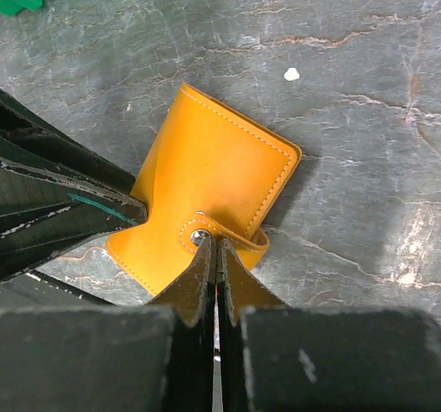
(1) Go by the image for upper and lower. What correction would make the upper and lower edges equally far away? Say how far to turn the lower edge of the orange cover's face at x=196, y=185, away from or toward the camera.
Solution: 0°
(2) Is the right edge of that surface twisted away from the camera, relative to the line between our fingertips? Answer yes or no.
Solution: no
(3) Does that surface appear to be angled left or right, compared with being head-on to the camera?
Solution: left
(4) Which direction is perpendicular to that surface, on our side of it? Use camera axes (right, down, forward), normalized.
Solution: [-0.46, 0.06, -0.89]
